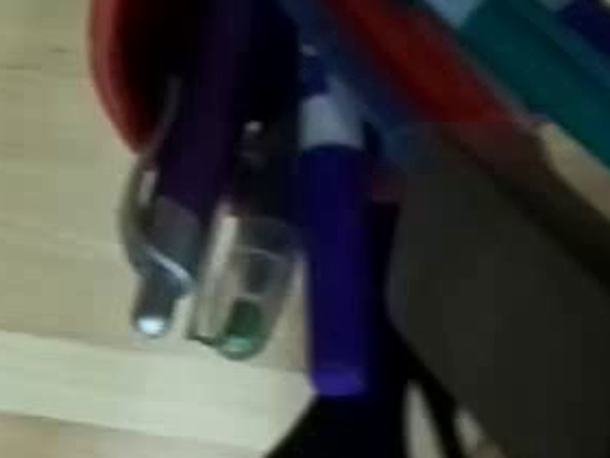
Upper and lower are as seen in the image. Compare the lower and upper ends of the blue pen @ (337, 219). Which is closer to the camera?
The lower end
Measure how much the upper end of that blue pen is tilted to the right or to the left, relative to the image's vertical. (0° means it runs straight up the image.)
4° to the left
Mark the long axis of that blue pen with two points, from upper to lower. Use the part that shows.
(326, 48) and (350, 396)
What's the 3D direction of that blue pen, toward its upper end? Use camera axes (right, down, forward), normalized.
[-0.03, -0.94, 0.33]
